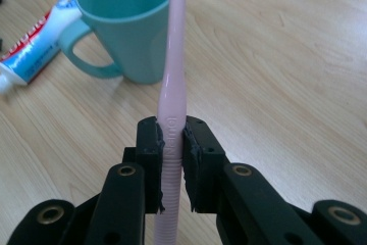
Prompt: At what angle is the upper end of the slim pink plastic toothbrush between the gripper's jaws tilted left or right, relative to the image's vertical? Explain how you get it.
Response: Ends: upper 176,0; lower 169,244
Result: Right by 2 deg.

